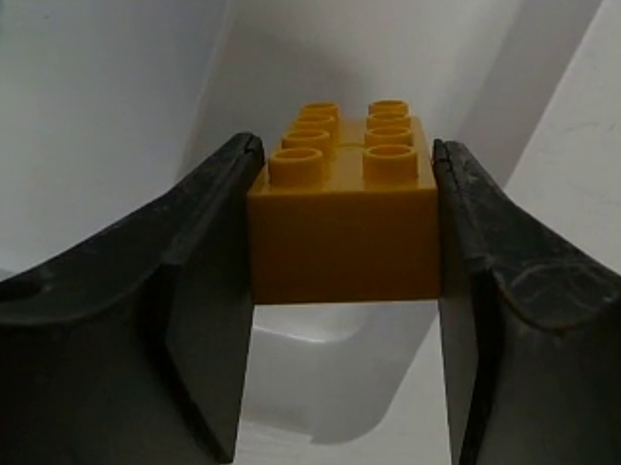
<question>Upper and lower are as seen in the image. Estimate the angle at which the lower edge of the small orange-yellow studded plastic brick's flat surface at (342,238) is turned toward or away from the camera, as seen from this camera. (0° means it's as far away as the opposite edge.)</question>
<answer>20° away</answer>
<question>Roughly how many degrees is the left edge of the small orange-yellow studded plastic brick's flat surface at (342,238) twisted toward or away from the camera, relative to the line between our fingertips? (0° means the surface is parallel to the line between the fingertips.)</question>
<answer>0°</answer>
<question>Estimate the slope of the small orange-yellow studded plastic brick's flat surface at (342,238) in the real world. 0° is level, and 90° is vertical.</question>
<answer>18°</answer>
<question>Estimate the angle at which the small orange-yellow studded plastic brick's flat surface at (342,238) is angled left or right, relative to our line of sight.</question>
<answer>3° left</answer>
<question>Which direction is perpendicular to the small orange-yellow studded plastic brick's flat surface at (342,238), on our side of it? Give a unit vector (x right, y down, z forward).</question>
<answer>(-0.09, 0.33, -0.94)</answer>
